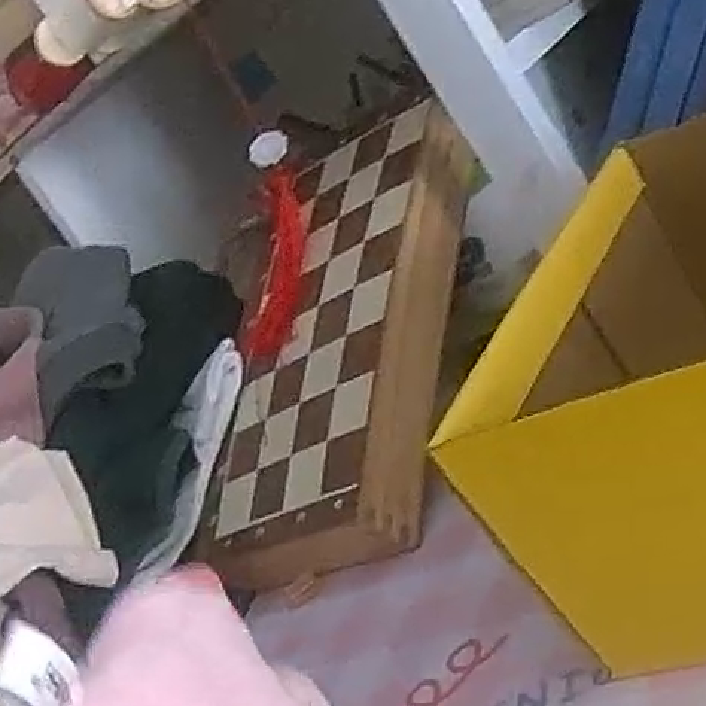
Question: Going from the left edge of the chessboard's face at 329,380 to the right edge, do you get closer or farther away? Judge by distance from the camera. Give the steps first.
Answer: Normal (right, down, forward): [-0.72, -0.42, -0.55]
Result: closer

